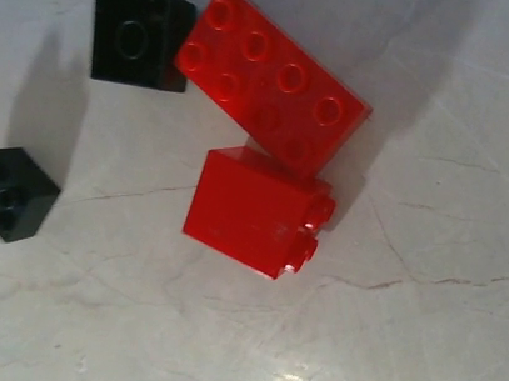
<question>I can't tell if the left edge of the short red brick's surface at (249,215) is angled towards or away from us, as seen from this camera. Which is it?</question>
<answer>Away</answer>
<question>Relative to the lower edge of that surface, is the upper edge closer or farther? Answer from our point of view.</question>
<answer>Closer</answer>
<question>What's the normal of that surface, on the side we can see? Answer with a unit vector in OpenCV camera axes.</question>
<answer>[-0.33, 0.12, -0.94]</answer>
